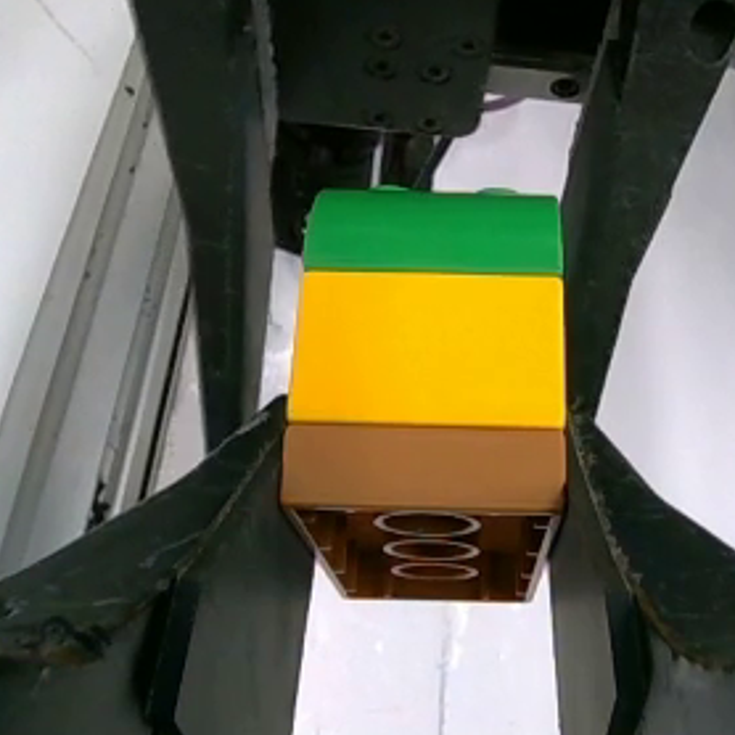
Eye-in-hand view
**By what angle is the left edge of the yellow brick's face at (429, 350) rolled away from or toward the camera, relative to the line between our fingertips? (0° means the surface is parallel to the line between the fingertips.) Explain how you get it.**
Normal (right, down, forward): (-0.08, -0.39, -0.92)
Line between the fingertips: (0.99, 0.01, -0.11)
Result: toward the camera by 1°

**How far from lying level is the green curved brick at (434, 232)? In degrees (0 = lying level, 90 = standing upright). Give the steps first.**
Ends: left (305, 230); right (562, 234)
Axis, right to left (right, down, forward): (-0.99, -0.02, 0.10)
Up: (0.46, -0.45, -0.76)
Result: 32°

